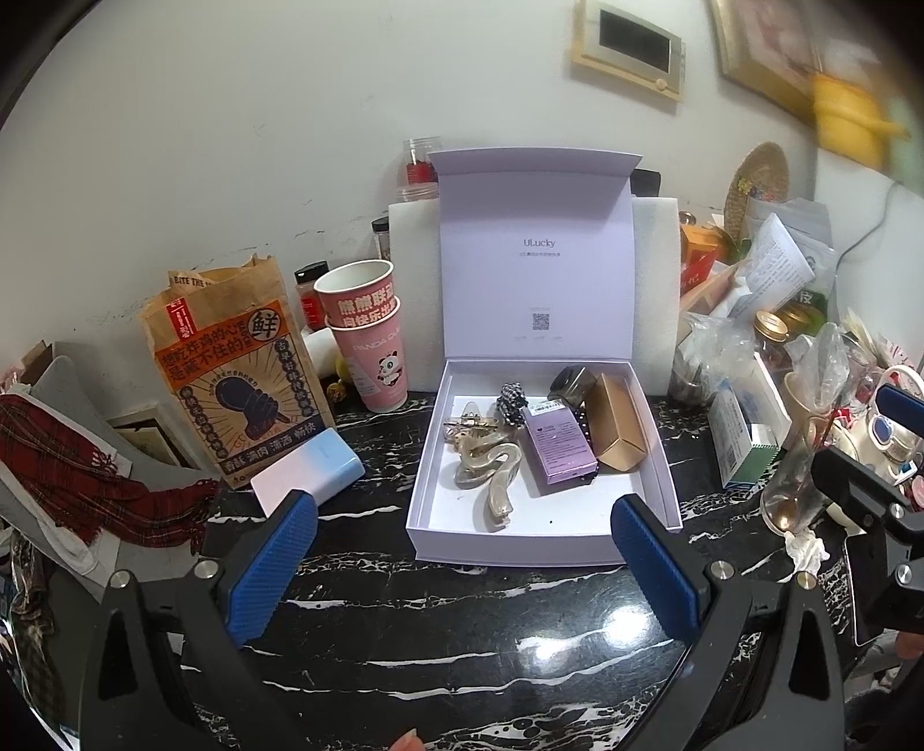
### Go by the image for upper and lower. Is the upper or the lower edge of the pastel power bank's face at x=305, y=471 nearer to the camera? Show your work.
Normal (right, down, forward): (-0.07, -0.77, -0.64)
Result: the lower edge

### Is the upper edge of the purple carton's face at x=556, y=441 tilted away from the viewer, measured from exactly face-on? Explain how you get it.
Normal (right, down, forward): (-0.12, -0.75, -0.65)
Result: yes

